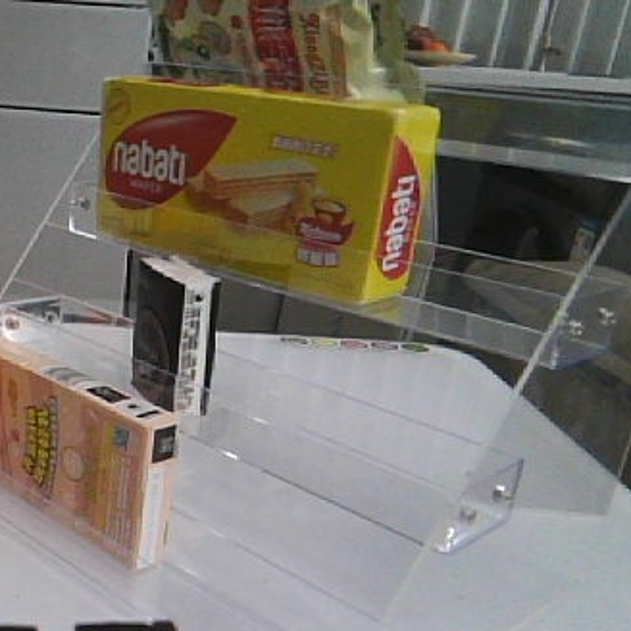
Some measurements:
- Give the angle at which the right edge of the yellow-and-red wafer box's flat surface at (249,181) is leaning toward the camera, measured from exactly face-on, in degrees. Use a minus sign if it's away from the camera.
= 38
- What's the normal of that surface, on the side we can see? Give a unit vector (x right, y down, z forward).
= (-0.56, 0.13, -0.81)
